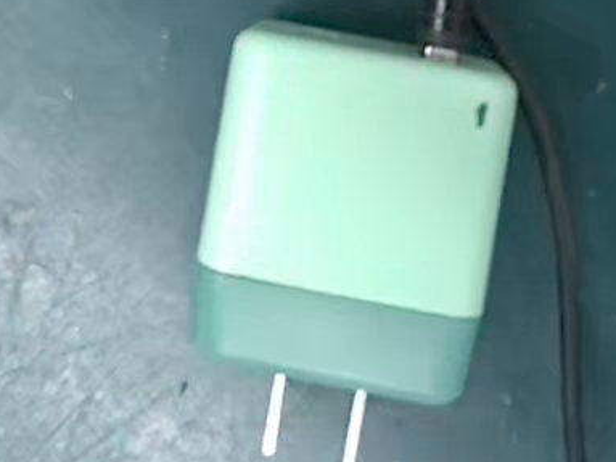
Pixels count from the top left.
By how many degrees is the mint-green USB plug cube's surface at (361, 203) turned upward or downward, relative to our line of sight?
8 degrees down
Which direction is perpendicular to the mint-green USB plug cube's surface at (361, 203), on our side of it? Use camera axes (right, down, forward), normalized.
[-0.03, 0.16, -0.99]
